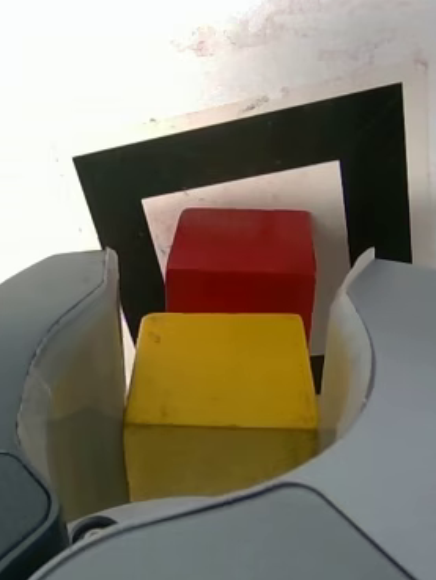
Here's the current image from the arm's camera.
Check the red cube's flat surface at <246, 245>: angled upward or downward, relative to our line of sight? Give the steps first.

Normal (right, down, forward): x=0.02, y=-0.85, z=-0.52
Result: up

